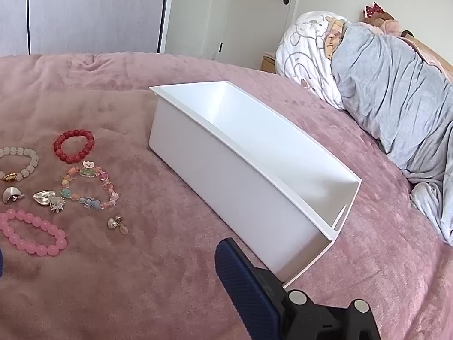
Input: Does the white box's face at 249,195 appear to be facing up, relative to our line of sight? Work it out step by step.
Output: Normal (right, down, forward): (-0.63, 0.34, -0.69)
Result: no
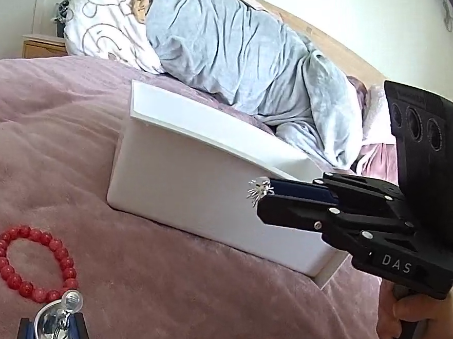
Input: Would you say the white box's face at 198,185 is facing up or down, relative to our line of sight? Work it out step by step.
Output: Normal (right, down, forward): (0.16, 0.52, -0.84)
Result: down
